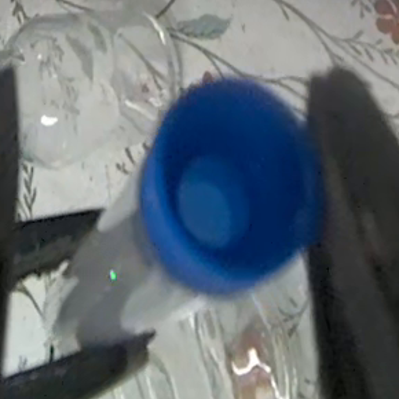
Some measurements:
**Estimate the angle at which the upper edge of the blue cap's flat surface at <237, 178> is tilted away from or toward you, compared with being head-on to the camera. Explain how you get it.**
Normal (right, down, forward): (-0.24, 0.05, -0.97)
Result: Toward by 2°

